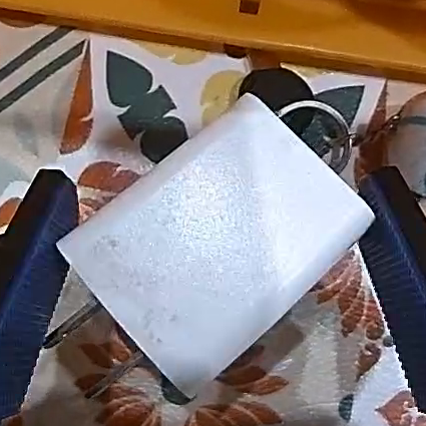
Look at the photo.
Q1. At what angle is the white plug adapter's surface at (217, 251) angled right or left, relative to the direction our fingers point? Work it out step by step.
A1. Normal (right, down, forward): x=-0.01, y=-0.19, z=-0.98
Fingers: x=0.00, y=-0.53, z=0.85
Result: 0 degrees

